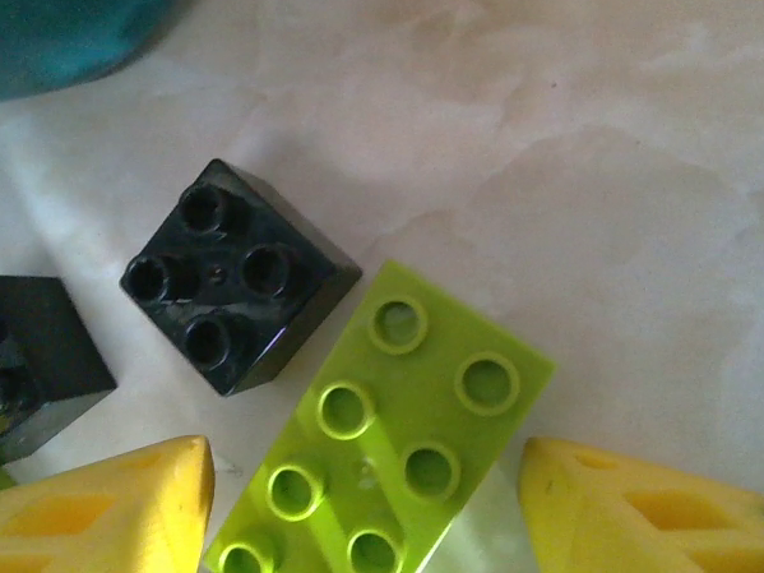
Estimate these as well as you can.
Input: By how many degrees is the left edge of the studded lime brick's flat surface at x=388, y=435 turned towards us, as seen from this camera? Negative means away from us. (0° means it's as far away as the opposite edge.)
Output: -13
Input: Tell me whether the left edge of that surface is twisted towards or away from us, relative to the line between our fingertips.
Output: away from us
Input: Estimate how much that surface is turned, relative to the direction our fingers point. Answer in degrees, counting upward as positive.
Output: 30
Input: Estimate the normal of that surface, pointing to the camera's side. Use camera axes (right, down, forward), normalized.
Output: (-0.23, -0.04, -0.97)
